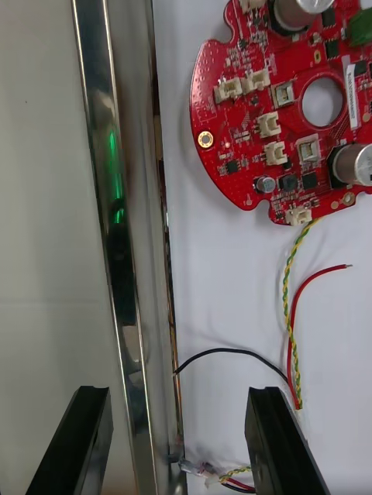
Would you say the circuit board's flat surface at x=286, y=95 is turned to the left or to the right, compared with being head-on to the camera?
right
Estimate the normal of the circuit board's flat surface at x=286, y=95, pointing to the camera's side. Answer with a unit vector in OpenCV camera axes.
[0.15, 0.27, -0.95]
